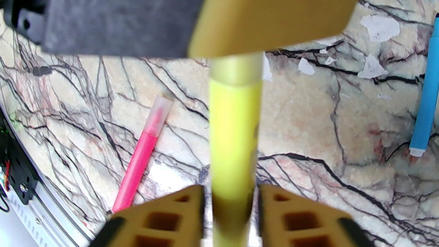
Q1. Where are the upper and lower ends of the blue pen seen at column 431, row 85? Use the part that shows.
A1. column 437, row 13 and column 415, row 156

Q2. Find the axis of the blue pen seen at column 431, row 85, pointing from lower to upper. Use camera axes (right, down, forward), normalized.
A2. (0.32, -0.95, -0.07)

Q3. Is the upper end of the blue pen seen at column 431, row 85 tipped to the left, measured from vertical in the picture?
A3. nope

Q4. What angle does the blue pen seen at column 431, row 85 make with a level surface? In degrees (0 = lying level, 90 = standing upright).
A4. 0 deg

